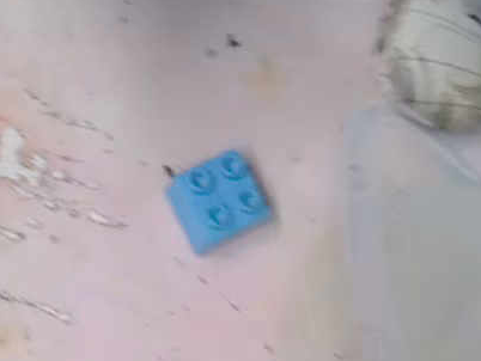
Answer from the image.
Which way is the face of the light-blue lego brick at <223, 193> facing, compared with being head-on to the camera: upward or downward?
up
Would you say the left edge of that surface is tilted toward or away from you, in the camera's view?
toward
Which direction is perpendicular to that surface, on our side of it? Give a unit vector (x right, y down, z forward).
[0.30, -0.29, -0.91]
